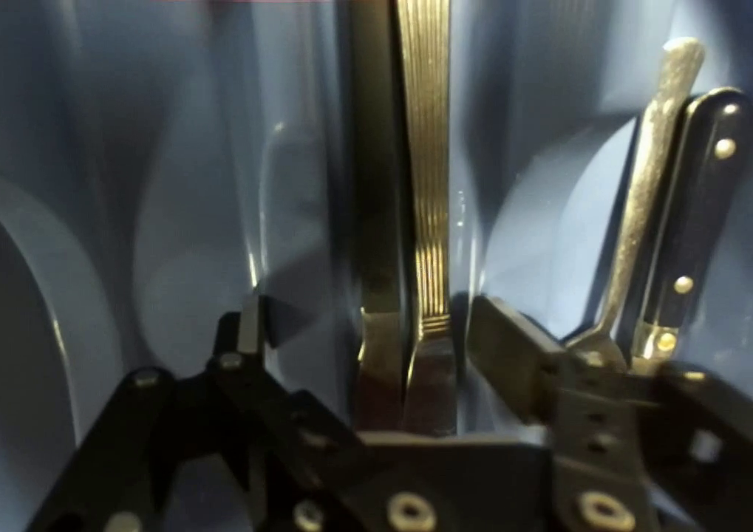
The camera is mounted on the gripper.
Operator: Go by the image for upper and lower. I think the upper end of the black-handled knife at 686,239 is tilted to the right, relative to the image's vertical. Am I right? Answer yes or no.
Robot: yes
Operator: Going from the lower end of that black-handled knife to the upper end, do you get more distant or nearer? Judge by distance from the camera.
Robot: nearer
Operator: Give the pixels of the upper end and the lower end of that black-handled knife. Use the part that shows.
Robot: 733,89 and 643,375
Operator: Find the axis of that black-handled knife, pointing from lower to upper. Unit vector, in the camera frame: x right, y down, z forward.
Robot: x=0.09, y=-0.94, z=-0.33
